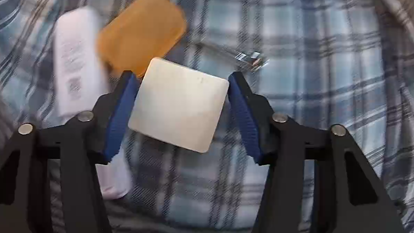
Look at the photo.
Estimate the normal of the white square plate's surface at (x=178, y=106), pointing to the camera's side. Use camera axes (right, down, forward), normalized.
(0.04, 0.00, -1.00)
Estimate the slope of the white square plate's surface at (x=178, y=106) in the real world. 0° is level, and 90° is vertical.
3 degrees
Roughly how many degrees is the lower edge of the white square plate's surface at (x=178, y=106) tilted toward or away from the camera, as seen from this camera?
3 degrees toward the camera
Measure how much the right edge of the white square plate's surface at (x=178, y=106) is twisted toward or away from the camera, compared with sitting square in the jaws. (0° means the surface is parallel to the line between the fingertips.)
5 degrees toward the camera
